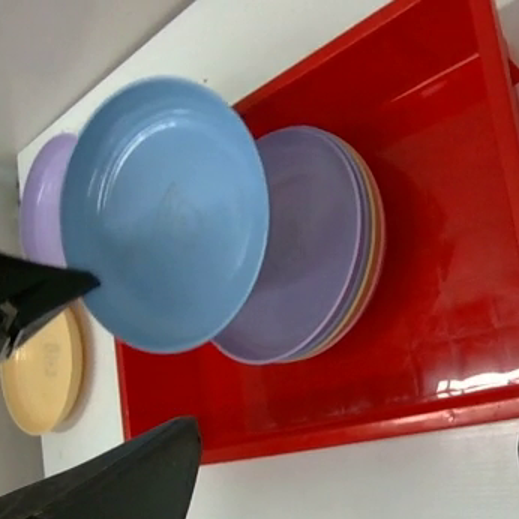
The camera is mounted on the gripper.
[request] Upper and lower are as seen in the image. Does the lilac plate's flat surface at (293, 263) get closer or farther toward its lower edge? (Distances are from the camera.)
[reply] closer
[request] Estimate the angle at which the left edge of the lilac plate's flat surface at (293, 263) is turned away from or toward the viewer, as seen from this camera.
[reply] away from the viewer by 42°
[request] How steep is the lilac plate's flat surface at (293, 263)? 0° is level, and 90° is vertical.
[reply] 7°
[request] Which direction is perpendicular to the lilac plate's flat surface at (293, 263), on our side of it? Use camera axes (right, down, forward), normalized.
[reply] x=-0.69, y=-0.24, z=-0.68
